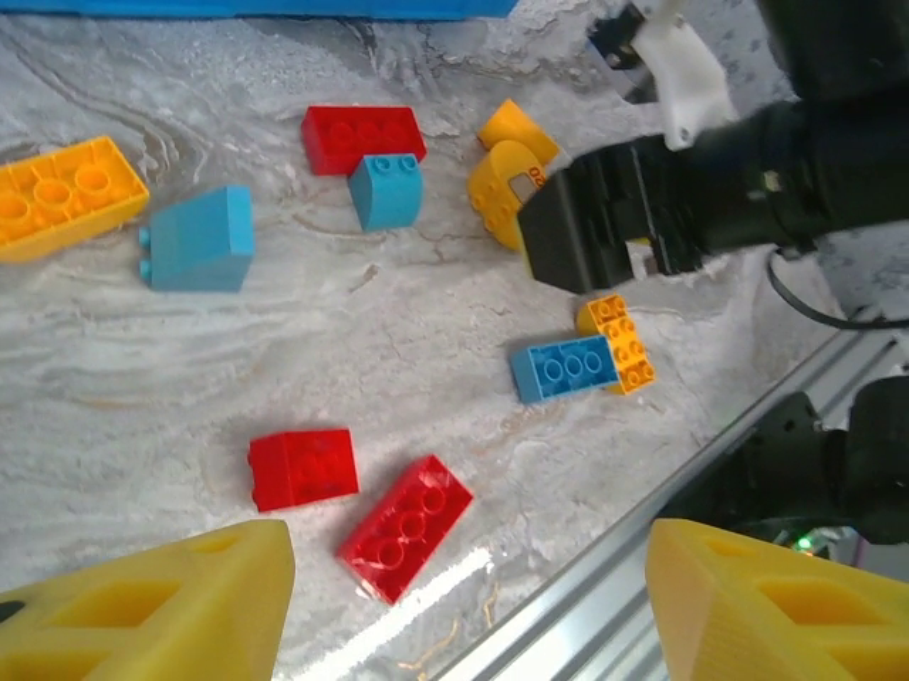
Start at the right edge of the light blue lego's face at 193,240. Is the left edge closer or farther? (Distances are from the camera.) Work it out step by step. Normal (right, down, forward): [-0.35, -0.12, -0.93]
Result: farther
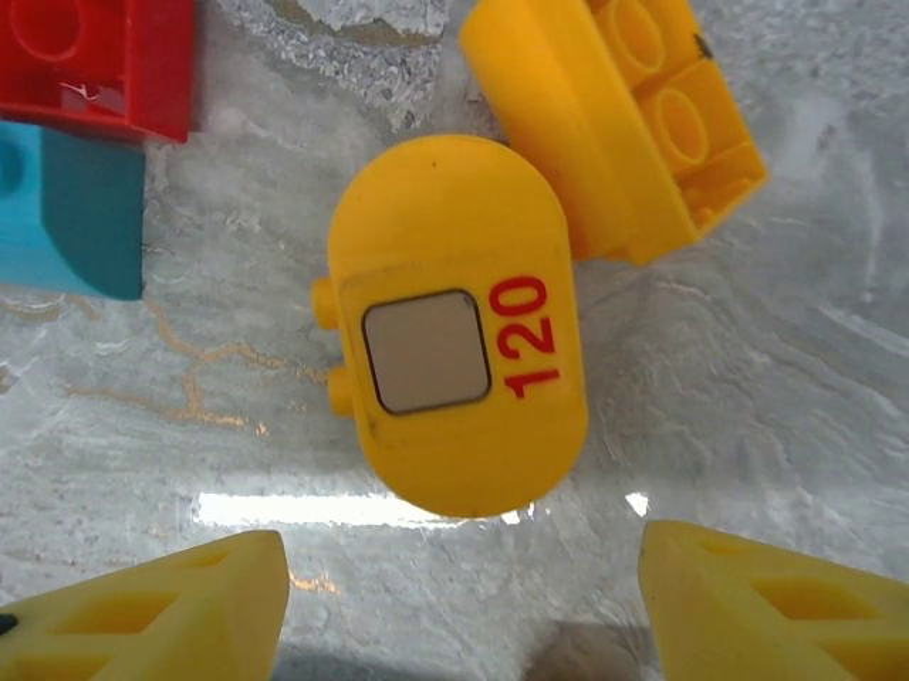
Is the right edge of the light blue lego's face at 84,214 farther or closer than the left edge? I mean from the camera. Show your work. Normal (right, down, forward): [0.99, 0.14, -0.02]
Result: farther
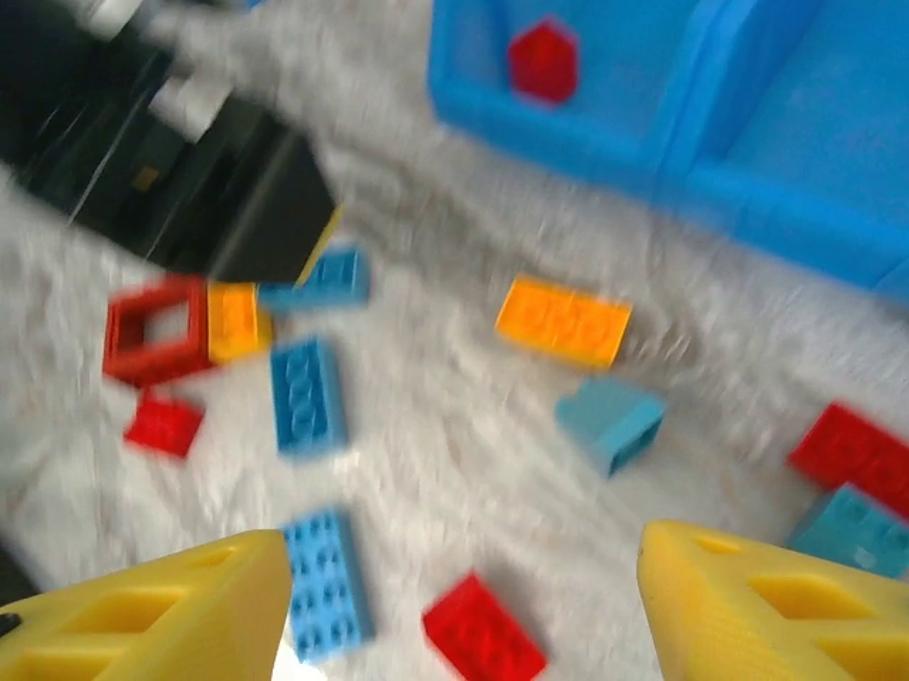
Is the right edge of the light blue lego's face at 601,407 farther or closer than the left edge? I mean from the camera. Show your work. Normal (right, down, forward): [-0.60, -0.76, -0.24]
Result: closer
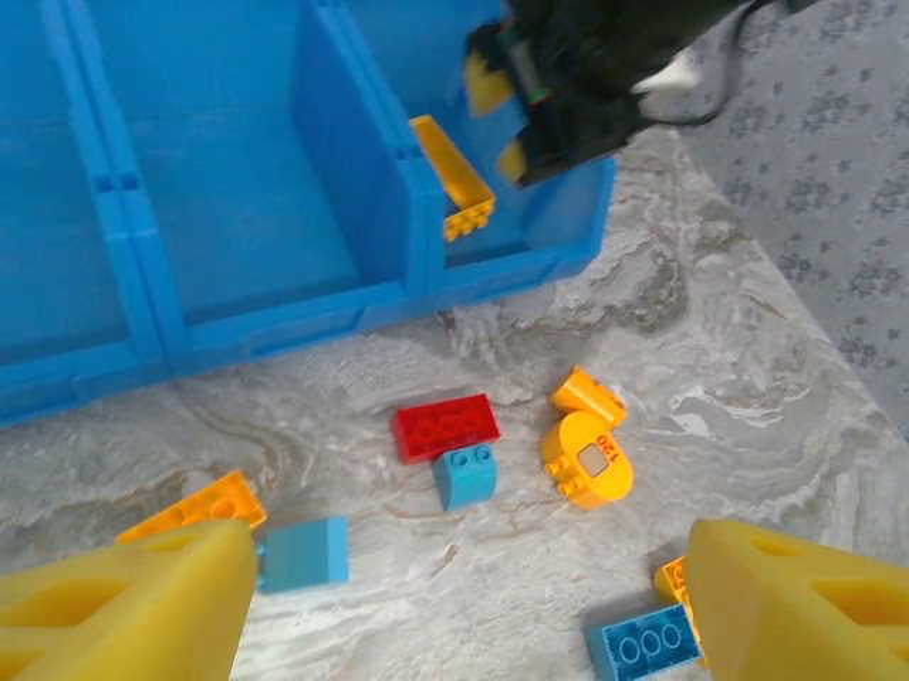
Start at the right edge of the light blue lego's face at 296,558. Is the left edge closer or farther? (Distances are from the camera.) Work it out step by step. Normal (right, down, forward): [-0.50, -0.29, -0.81]
Result: farther
